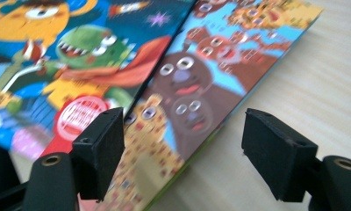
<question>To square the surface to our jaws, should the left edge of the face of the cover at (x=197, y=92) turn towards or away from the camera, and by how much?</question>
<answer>turn it towards the camera by 5°</answer>
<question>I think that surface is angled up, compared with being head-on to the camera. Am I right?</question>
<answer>yep</answer>
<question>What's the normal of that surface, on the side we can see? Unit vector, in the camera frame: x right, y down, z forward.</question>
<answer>x=-0.03, y=-0.54, z=-0.84</answer>
